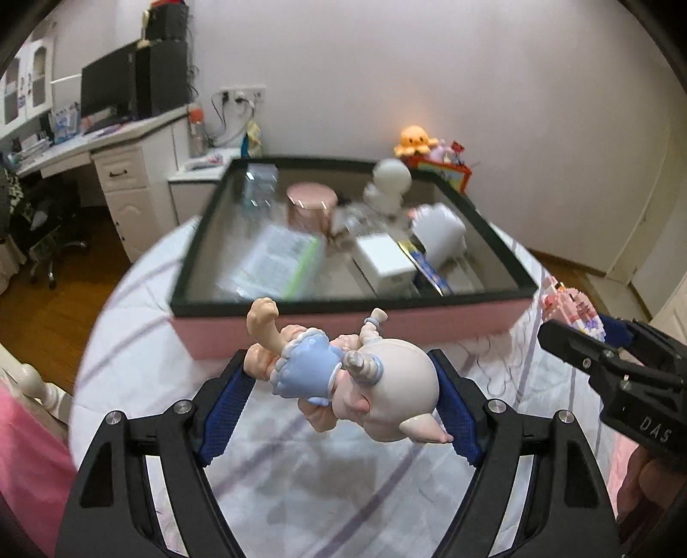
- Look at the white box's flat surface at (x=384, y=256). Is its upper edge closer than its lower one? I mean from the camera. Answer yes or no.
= No
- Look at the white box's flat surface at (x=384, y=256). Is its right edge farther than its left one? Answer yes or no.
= Yes
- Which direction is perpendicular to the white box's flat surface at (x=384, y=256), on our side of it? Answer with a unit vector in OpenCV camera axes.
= [0.15, -0.70, -0.70]
